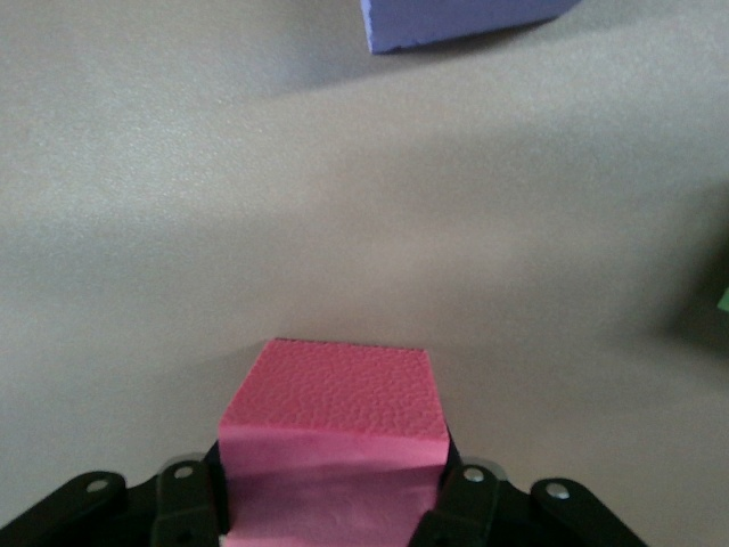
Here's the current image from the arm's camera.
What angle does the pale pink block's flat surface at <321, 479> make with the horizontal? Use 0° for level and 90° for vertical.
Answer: 1°
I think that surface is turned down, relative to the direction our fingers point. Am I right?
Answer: Yes
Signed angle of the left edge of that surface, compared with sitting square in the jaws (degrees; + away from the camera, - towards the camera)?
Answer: 1
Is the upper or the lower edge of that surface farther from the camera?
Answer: Lower
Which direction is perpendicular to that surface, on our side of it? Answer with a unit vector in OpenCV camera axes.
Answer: (-0.03, 0.26, -0.96)
